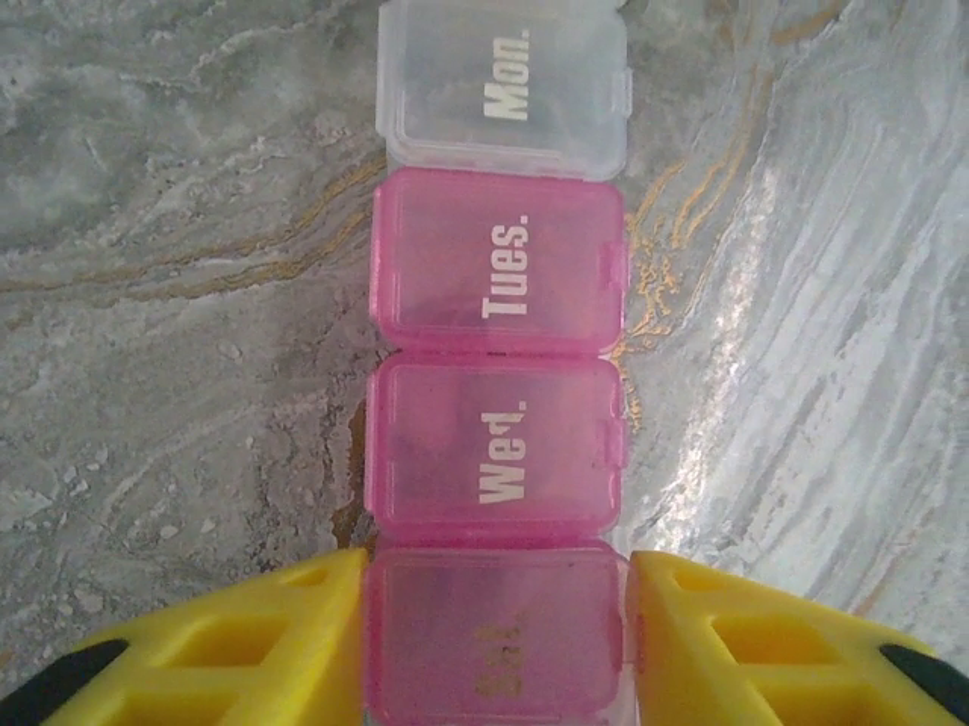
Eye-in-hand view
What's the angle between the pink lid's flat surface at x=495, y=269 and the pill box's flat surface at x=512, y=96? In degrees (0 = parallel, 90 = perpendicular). 1°
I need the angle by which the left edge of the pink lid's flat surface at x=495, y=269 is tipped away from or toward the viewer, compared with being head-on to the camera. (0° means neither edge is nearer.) 11° toward
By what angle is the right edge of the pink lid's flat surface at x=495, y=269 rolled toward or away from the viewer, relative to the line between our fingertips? 11° away
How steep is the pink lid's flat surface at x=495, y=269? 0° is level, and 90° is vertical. 0°
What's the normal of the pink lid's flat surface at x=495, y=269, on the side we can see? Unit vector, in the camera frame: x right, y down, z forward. [0.16, 0.04, -0.99]
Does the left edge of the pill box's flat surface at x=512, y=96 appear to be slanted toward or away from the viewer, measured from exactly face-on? Toward
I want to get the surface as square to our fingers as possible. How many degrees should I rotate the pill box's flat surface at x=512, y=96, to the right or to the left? Turn it 10° left
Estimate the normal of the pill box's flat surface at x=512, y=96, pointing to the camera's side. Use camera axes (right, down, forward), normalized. [0.14, 0.03, -0.99]
